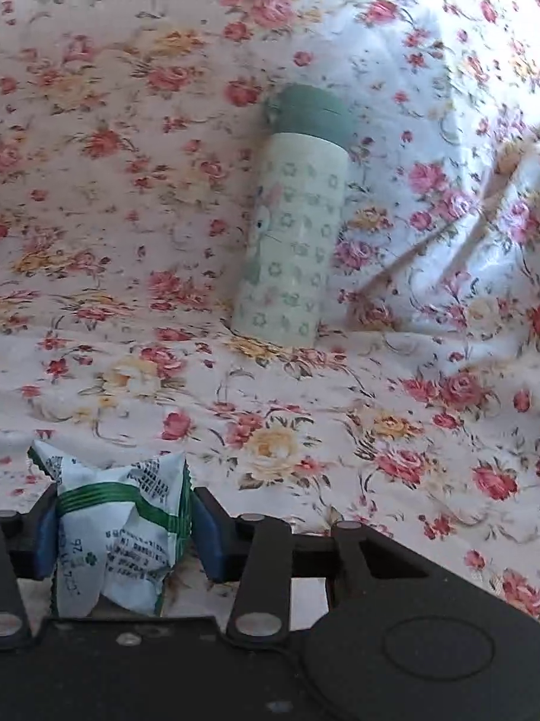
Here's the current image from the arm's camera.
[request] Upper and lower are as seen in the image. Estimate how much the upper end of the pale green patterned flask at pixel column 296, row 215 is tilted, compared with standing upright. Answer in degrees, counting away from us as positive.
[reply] 17
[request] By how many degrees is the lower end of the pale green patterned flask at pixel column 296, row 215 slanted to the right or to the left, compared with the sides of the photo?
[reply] left by 9 degrees
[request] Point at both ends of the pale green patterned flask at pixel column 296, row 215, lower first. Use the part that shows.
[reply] column 272, row 345 and column 311, row 85
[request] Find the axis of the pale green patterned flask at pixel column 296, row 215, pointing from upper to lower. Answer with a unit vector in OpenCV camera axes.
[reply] x=-0.22, y=0.95, z=0.21
